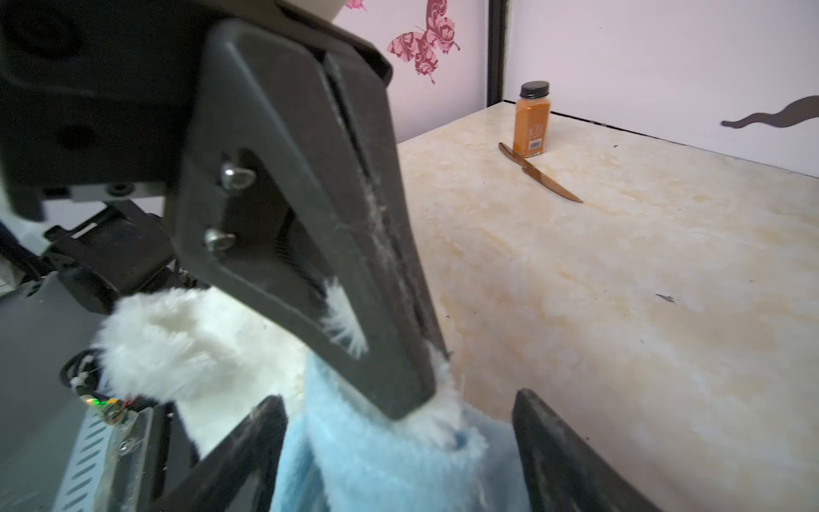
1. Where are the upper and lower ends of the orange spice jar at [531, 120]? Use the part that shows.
[535, 80] and [527, 157]
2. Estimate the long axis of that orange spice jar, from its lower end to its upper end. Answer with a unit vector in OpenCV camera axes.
(-0.13, -0.77, -0.62)
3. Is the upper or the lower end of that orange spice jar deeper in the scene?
The lower end
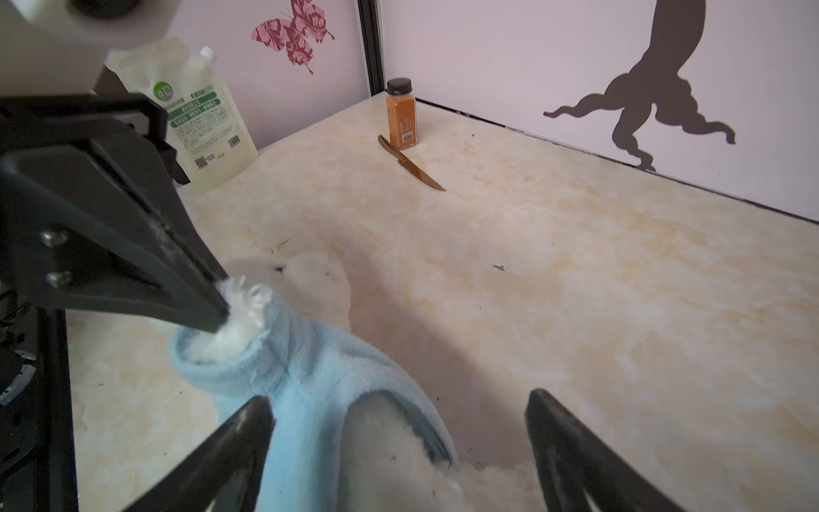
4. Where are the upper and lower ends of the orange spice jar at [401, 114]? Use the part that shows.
[398, 77] and [404, 149]
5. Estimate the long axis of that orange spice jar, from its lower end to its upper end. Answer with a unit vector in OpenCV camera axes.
(-0.06, -0.73, -0.68)
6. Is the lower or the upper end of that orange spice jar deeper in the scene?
The lower end
